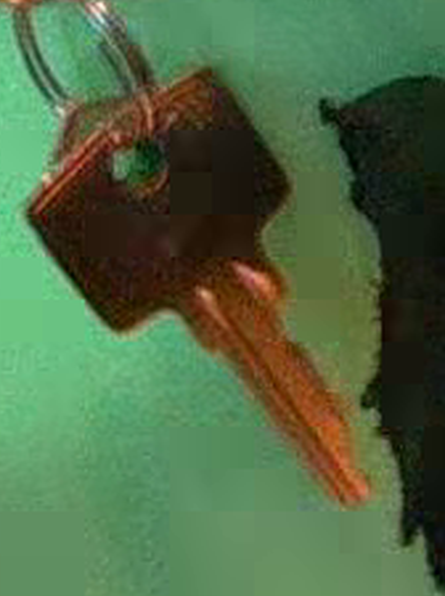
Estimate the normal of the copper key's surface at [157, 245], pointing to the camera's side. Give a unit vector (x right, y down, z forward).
(0.06, 0.46, -0.89)

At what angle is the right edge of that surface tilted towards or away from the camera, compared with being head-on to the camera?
0 deg

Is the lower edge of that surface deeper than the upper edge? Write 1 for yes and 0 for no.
1

